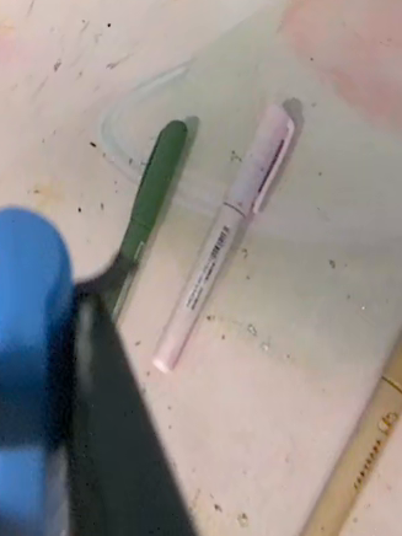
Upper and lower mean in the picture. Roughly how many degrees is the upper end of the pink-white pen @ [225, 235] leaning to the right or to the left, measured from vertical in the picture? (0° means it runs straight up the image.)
Right by 27 degrees
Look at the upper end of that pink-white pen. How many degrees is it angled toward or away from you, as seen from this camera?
Away by 10 degrees
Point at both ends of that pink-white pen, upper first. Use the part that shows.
[289, 109] and [158, 368]
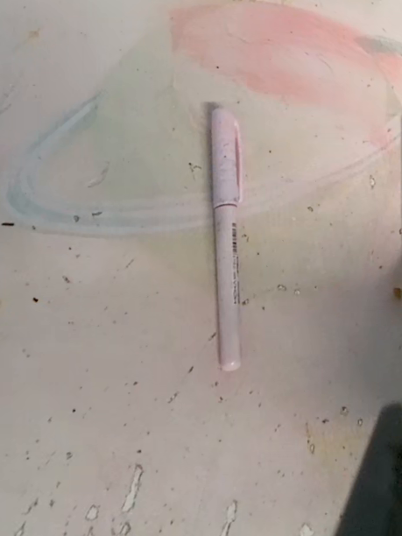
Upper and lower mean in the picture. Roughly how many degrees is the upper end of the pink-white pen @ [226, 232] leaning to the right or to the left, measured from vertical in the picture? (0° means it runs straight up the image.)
Left by 1 degree
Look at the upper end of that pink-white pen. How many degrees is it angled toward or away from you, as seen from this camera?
Away by 15 degrees
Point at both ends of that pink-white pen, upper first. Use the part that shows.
[224, 103] and [228, 371]
